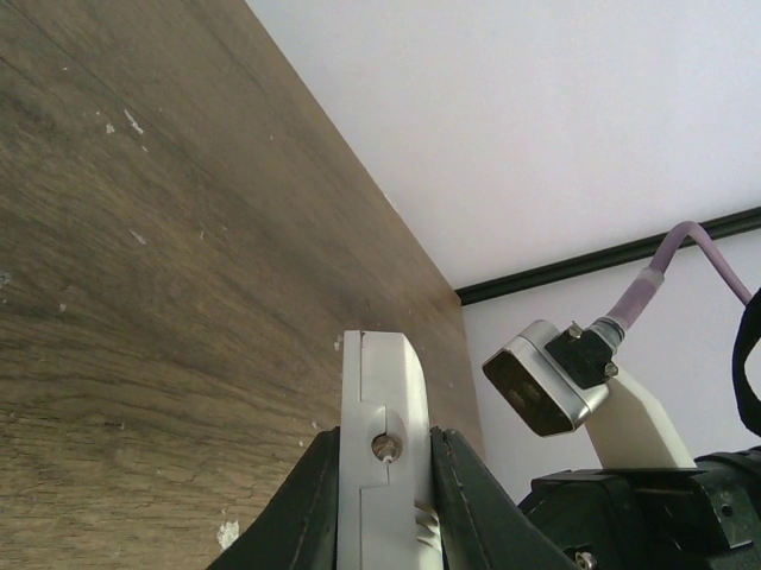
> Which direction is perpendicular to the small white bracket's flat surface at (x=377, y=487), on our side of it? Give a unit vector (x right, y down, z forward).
x=-0.01, y=-0.55, z=-0.84
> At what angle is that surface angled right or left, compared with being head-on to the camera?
left by 1 deg
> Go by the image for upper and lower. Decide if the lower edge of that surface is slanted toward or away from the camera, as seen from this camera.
toward the camera
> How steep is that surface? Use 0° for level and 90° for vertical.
65 deg
